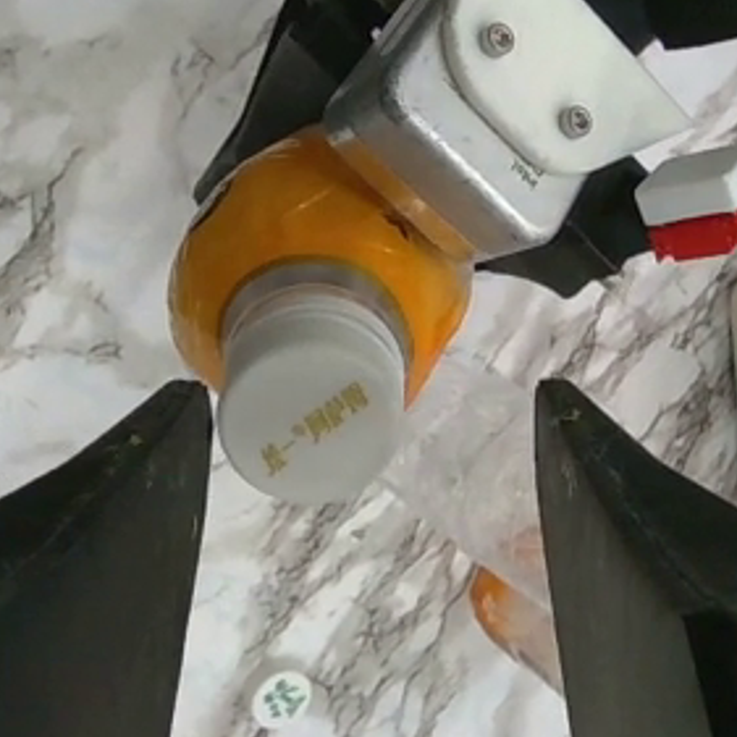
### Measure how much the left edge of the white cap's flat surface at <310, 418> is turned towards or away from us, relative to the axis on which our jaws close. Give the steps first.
Normal (right, down, forward): [0.00, 0.46, -0.89]
Line between the fingertips: [1.00, -0.01, -0.04]
Result: Towards us by 2°.

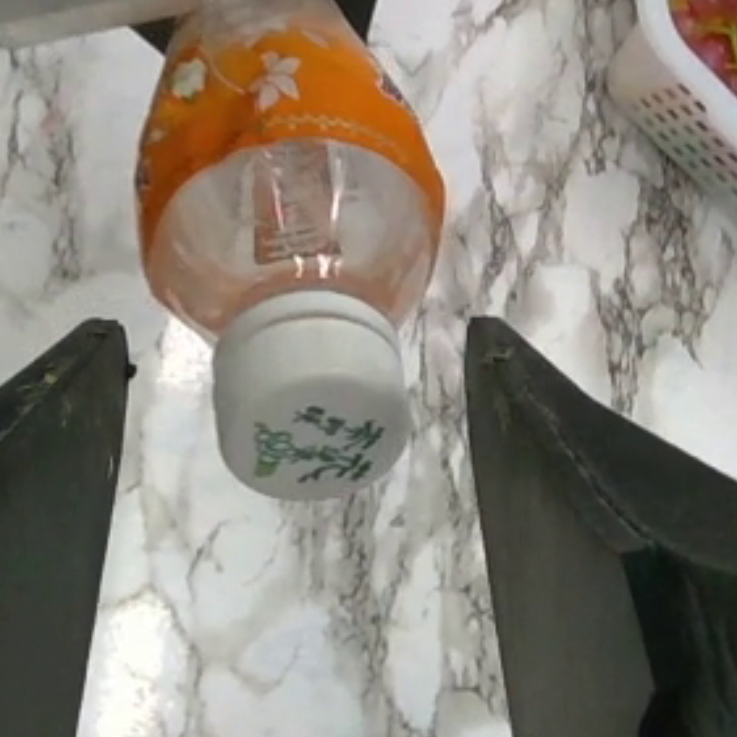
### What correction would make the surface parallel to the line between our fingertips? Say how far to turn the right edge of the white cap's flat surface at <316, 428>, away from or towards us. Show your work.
Normal (right, down, forward): [0.22, 0.72, -0.66]
Line between the fingertips: [1.00, -0.01, 0.03]
Result: Turn it towards us by 11°.

